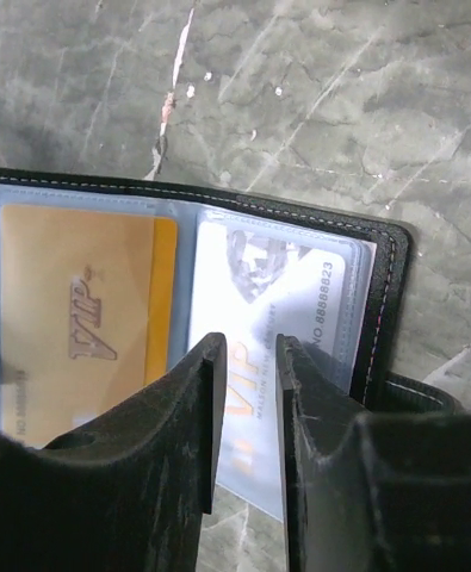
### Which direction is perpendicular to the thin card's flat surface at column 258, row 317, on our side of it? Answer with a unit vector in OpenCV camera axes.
[-0.61, 0.17, -0.77]

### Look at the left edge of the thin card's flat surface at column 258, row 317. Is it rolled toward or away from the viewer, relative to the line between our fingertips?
Away

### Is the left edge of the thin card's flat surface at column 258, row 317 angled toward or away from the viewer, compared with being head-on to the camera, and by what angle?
Away by 36 degrees

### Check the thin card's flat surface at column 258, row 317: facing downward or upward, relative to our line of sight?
Down

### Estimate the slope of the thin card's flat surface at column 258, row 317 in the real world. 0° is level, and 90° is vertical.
2 degrees

